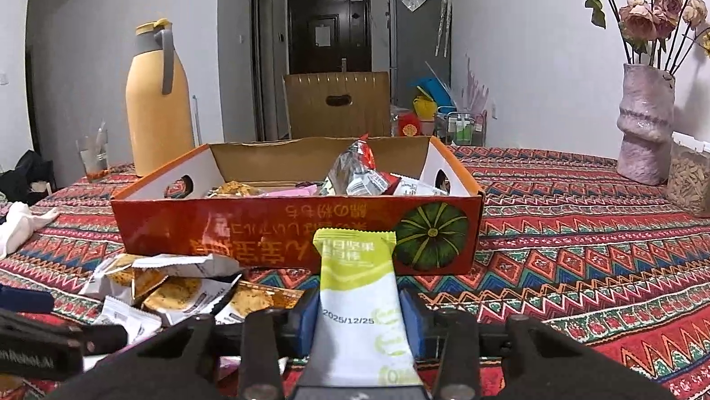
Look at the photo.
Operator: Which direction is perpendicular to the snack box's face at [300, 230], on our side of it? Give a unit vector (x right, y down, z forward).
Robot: (-0.05, 0.43, -0.90)
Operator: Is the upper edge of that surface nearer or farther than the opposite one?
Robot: nearer
